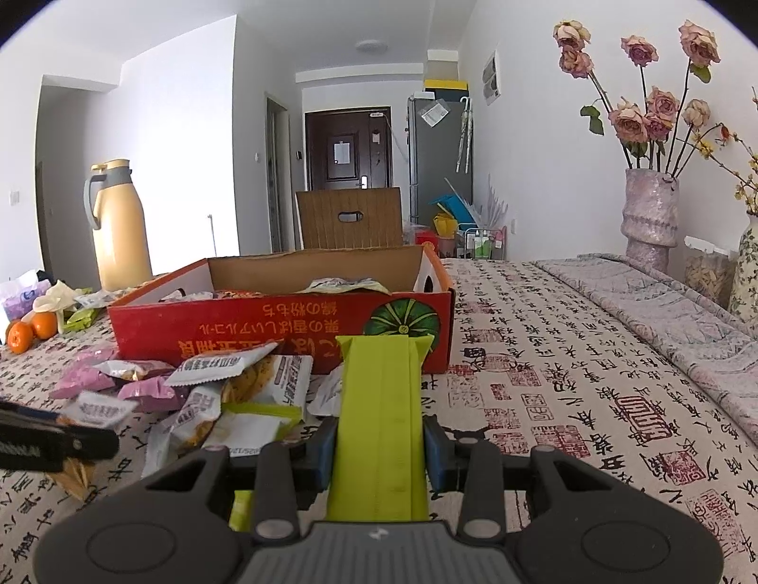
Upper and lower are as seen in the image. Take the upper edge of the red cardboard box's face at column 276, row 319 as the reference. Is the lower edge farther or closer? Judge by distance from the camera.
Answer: farther
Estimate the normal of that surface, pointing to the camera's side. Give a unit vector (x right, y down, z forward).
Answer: x=-0.04, y=0.32, z=-0.95
